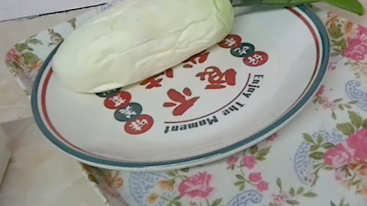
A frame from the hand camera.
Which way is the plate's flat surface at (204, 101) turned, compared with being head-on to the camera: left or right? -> left
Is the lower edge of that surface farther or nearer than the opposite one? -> nearer
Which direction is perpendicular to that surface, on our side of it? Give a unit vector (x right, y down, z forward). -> x=-0.20, y=-0.78, z=-0.59
